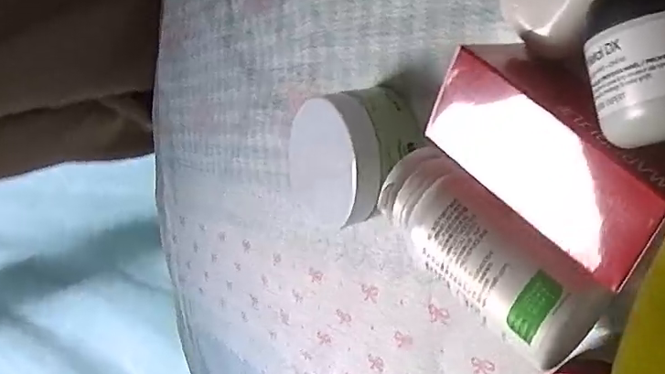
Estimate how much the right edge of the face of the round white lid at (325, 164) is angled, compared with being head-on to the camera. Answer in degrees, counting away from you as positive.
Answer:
-57
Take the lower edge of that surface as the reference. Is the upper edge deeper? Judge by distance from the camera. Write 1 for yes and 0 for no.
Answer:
0
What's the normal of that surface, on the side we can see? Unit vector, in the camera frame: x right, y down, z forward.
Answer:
[-0.82, 0.21, -0.53]
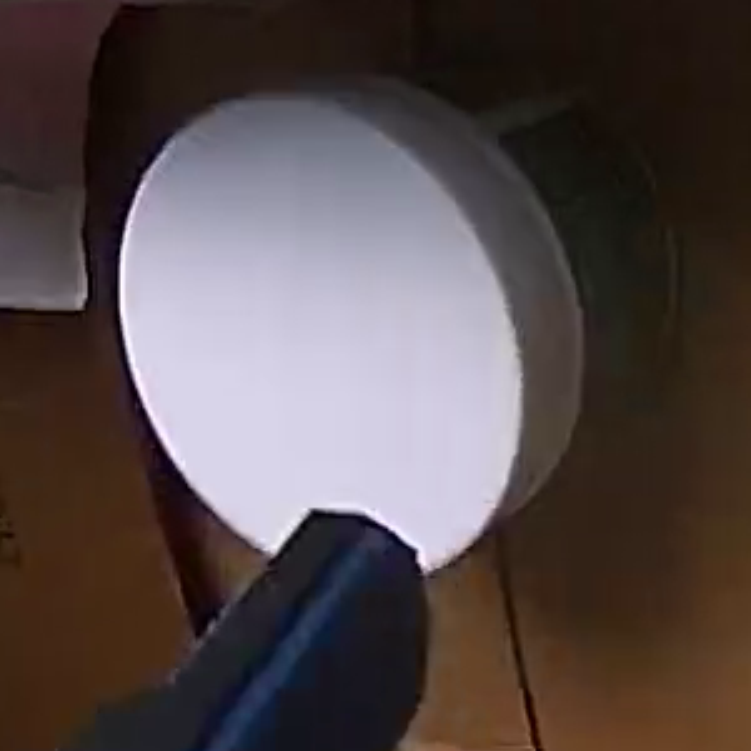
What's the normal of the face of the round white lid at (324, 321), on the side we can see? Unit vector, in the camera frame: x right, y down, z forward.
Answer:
[-0.55, 0.30, -0.78]
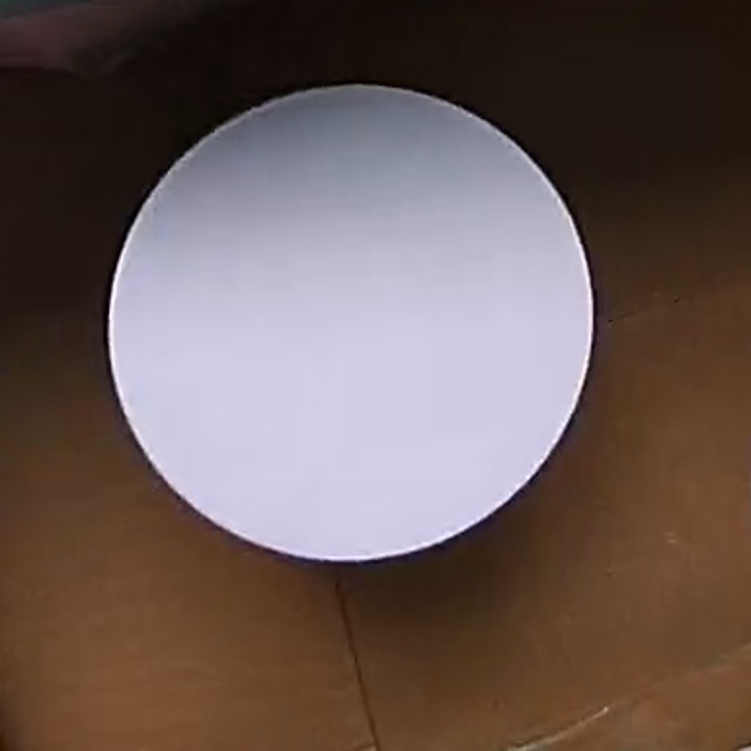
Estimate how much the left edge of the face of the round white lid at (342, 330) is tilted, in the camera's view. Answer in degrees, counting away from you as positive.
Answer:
-5
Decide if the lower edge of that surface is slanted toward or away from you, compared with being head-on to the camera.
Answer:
Away.
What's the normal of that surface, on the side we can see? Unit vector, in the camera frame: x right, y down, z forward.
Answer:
[0.12, 0.19, -0.97]
